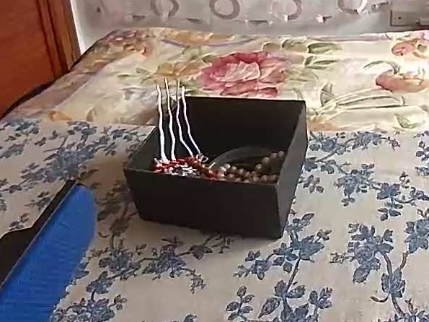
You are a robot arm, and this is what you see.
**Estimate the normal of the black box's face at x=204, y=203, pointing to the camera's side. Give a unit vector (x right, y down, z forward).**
[-0.32, 0.59, -0.74]

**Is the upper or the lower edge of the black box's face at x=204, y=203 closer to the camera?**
upper

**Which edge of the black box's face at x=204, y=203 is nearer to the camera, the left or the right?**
right

